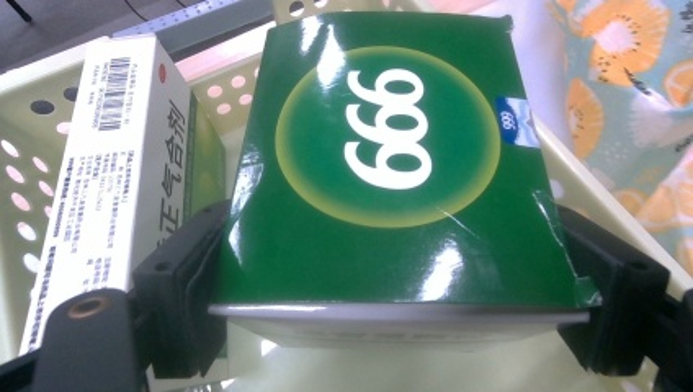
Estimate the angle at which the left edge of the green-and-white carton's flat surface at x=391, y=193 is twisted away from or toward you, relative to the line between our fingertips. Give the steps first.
Normal (right, down, forward): [-0.02, -0.44, -0.90]
Line between the fingertips: [1.00, 0.00, 0.00]
Result: 1 deg away
